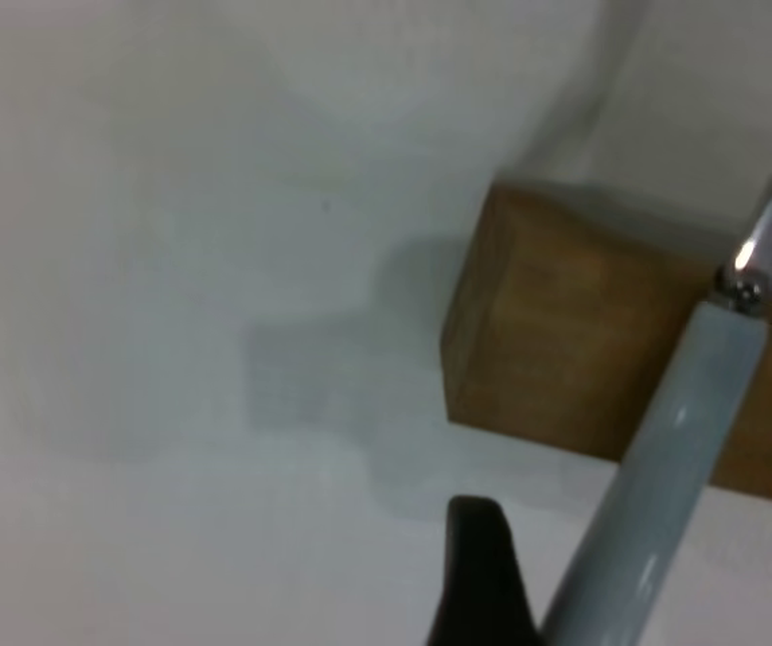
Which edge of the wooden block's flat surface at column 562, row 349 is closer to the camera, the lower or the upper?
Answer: The upper edge
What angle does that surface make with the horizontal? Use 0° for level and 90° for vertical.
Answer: 2 degrees
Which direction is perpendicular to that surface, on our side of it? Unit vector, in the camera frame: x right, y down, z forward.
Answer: x=0.00, y=0.36, z=-0.93
